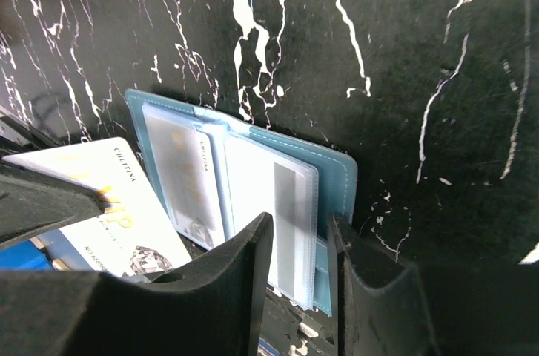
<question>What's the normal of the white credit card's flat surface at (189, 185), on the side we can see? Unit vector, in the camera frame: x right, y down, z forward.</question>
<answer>x=-0.63, y=0.41, z=-0.66</answer>
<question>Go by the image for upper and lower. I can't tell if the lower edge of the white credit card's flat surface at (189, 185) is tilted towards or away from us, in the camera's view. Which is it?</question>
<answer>Away from us</answer>
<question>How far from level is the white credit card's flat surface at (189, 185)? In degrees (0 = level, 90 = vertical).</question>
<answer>2 degrees</answer>
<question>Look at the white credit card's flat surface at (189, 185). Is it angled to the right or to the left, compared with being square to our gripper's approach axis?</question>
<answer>To the left</answer>
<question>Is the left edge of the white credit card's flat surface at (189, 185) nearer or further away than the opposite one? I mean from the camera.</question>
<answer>Further away</answer>
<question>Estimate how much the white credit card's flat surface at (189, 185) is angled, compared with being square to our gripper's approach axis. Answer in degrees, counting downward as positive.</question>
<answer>-20</answer>
